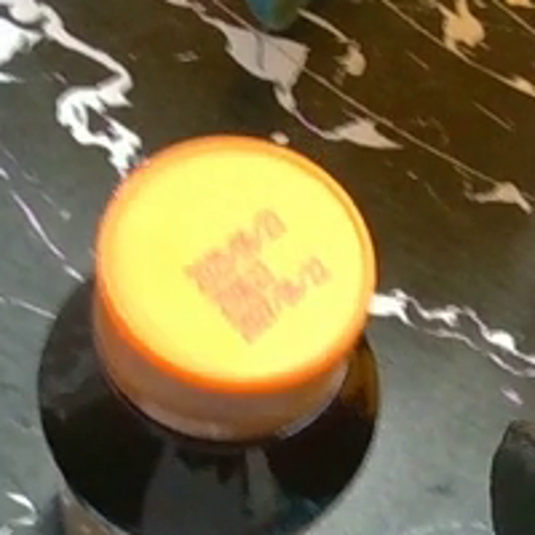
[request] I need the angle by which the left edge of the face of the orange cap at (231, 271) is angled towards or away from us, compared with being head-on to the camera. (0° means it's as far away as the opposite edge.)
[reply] Towards by 7 degrees
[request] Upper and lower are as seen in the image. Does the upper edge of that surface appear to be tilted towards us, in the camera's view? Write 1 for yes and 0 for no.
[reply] 0
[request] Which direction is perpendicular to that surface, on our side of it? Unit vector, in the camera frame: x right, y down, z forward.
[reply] [0.15, -0.43, -0.89]
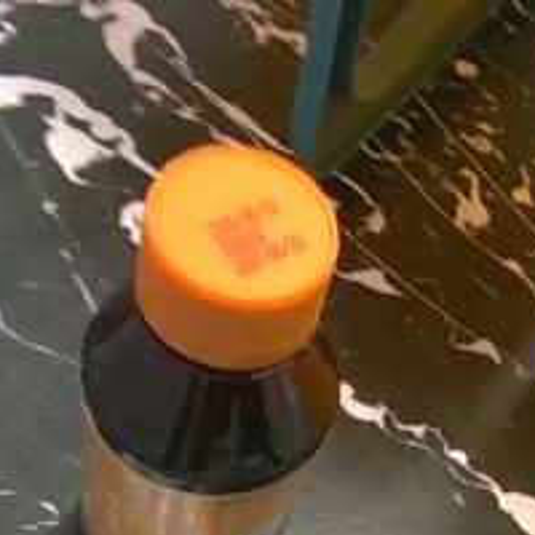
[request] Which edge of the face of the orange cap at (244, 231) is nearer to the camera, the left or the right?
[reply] Left
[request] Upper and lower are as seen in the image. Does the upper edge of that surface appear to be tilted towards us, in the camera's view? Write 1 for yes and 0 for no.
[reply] 0
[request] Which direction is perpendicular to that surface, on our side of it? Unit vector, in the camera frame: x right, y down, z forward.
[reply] [0.19, -0.61, -0.77]
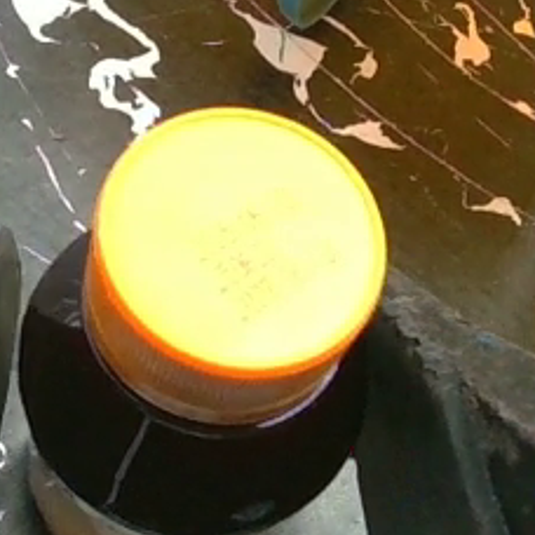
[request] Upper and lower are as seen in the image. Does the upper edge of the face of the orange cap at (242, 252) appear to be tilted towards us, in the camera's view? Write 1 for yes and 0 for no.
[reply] 0
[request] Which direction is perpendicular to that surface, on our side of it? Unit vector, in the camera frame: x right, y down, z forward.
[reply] [0.19, -0.38, -0.91]
